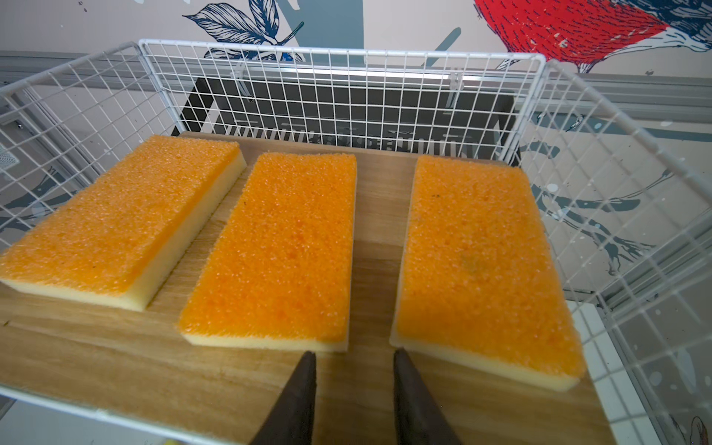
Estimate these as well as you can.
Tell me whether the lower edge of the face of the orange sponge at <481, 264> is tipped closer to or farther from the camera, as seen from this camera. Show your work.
Normal (right, down, forward): x=-0.02, y=-0.66, z=-0.75
Result: Closer
